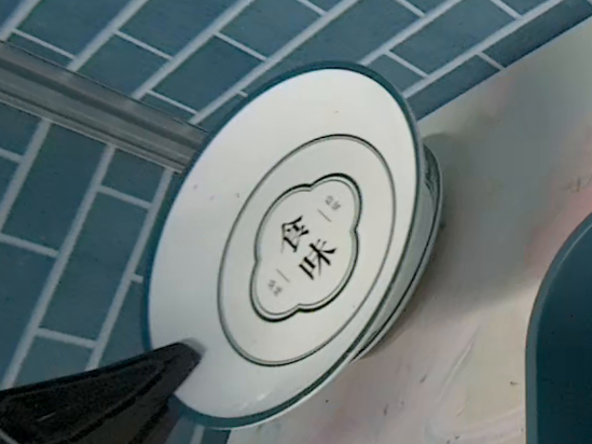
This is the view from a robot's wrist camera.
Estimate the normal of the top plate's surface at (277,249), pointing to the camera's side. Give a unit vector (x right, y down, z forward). [-0.86, -0.22, -0.46]
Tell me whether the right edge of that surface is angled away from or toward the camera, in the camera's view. toward
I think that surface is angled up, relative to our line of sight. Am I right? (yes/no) yes
